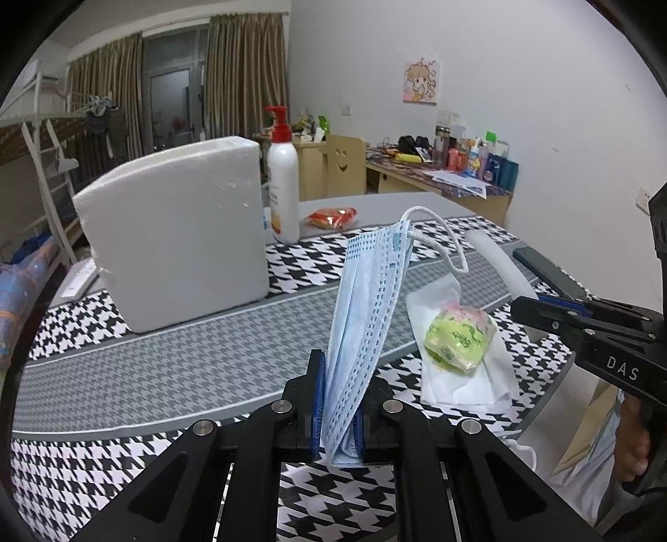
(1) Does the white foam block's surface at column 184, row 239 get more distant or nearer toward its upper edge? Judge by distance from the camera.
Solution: nearer
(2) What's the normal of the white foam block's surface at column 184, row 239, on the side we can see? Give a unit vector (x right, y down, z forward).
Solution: (0.45, 0.52, -0.72)
